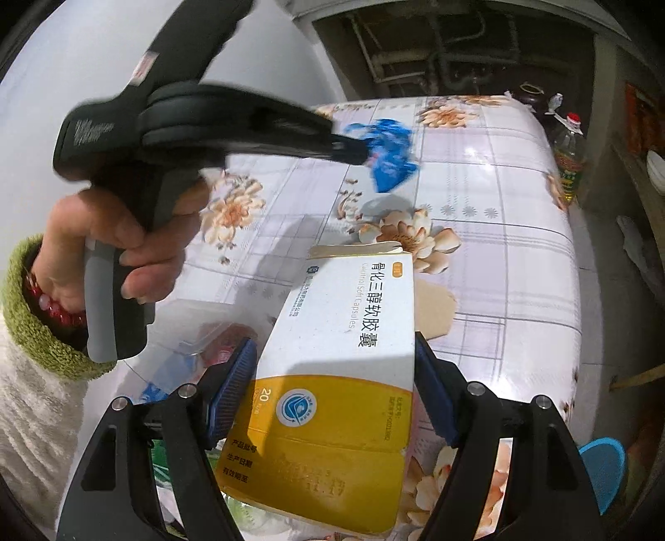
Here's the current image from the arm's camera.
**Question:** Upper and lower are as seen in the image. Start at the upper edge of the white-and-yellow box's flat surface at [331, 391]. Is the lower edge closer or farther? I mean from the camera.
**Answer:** closer

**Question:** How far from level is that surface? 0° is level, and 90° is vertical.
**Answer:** 21 degrees

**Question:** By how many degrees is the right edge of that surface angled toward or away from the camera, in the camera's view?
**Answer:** toward by 13 degrees

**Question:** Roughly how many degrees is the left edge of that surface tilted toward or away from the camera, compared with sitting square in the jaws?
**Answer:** away by 13 degrees

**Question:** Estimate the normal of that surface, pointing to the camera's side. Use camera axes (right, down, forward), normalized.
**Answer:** (-0.21, -0.76, -0.61)

